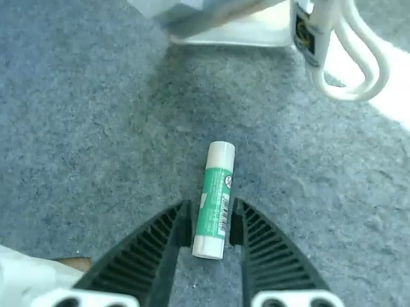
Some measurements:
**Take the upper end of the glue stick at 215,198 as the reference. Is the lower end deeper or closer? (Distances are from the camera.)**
closer

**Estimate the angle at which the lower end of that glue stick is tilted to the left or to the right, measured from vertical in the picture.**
7 deg to the left

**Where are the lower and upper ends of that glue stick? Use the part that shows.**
208,258 and 221,141

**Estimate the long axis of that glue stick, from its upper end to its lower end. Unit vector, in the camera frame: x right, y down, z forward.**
x=-0.13, y=0.89, z=-0.43

